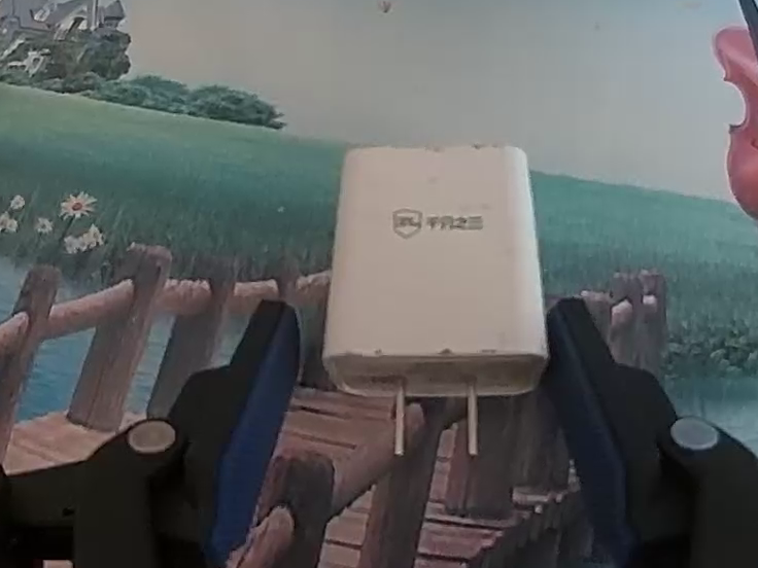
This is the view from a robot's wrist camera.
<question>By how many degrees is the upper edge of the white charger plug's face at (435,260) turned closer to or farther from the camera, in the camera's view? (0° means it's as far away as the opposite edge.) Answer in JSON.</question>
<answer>{"direction": "farther", "degrees": 26}</answer>
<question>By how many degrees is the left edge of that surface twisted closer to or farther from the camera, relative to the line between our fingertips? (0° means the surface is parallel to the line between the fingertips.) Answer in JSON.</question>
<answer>{"direction": "farther", "degrees": 2}</answer>
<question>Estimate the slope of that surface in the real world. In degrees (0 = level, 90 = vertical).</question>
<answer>1°.</answer>
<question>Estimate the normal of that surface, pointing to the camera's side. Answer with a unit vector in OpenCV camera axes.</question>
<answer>(-0.08, -0.40, -0.91)</answer>
